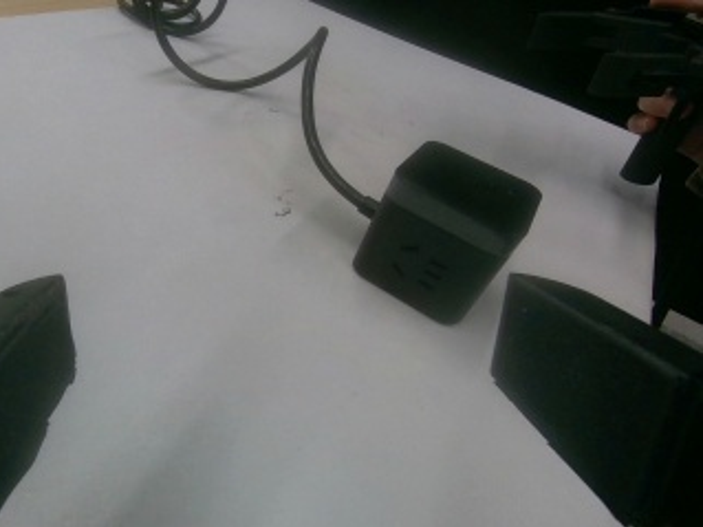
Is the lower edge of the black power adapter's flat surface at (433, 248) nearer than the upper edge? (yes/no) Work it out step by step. Normal (right, down, forward): (-0.40, 0.45, -0.80)
Result: No.
